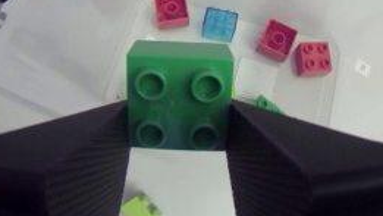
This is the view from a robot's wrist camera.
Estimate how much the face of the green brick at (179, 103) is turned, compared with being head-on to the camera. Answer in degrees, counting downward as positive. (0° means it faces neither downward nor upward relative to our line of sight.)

20

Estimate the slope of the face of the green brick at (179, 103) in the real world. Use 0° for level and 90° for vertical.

31 degrees.

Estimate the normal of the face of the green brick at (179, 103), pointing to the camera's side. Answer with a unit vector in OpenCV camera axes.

x=0.01, y=0.36, z=-0.93

